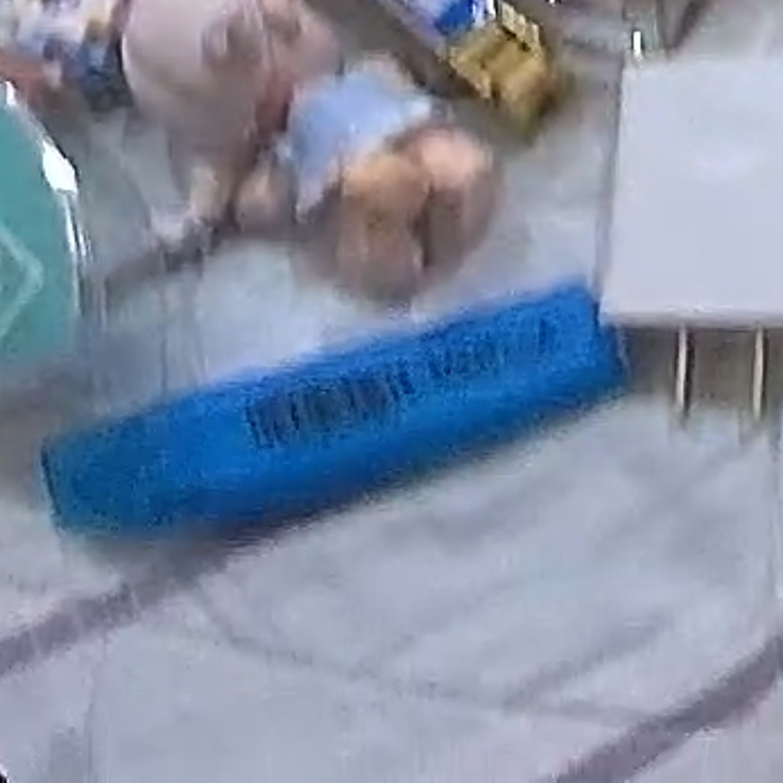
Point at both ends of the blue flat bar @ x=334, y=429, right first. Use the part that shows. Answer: x=612, y=323 and x=49, y=507
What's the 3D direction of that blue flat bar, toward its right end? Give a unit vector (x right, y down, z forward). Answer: (0.92, -0.38, -0.14)
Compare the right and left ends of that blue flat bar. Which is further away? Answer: Left
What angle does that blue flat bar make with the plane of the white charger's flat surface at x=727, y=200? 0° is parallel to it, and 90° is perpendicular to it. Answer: 6 degrees
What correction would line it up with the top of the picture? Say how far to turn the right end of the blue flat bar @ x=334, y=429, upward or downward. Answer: Turn it 18 degrees down
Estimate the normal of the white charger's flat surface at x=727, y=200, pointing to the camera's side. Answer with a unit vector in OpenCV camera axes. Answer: (-0.33, -0.18, -0.93)
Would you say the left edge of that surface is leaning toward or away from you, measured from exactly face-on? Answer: Away
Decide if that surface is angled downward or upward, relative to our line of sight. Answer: Up
